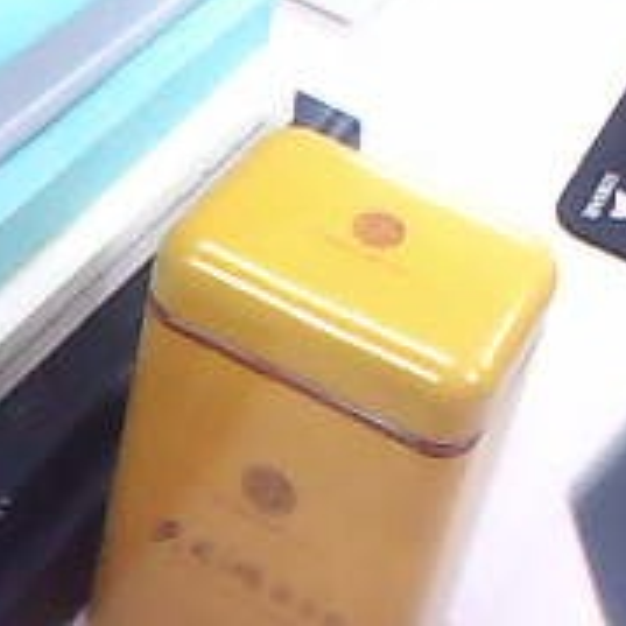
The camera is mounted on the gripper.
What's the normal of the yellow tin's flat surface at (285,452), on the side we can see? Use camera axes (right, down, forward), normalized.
[-0.45, 0.56, -0.70]
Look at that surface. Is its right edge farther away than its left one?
No.
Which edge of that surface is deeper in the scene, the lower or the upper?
Lower.
